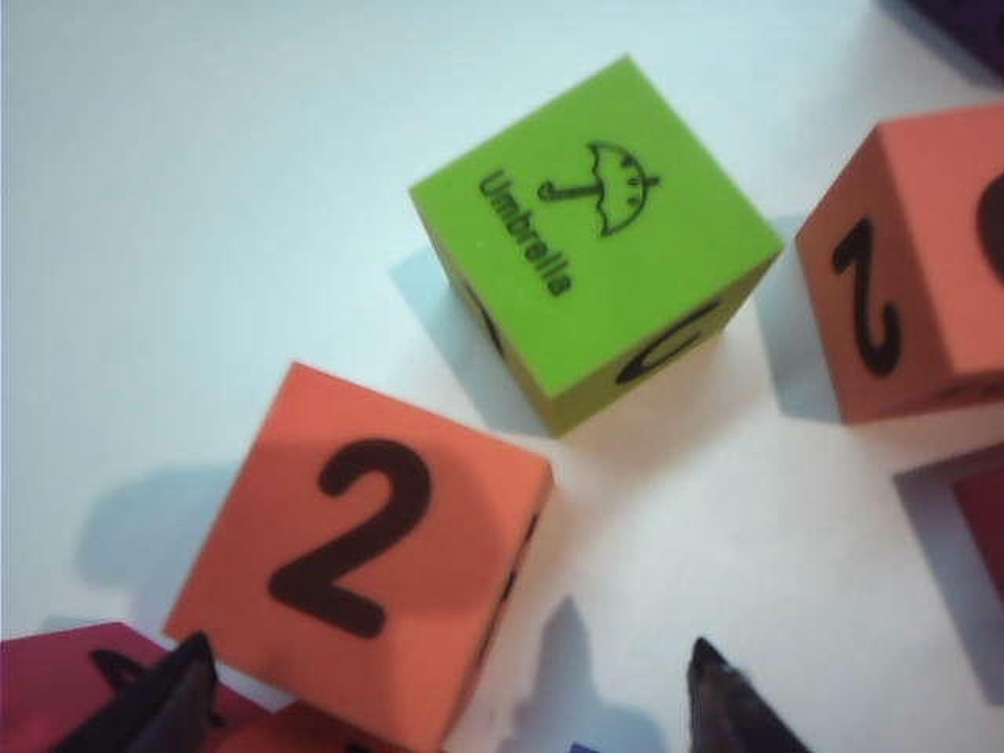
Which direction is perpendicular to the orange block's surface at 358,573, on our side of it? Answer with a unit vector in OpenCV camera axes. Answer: (-0.08, -0.26, -0.96)
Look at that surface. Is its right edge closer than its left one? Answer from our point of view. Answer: yes
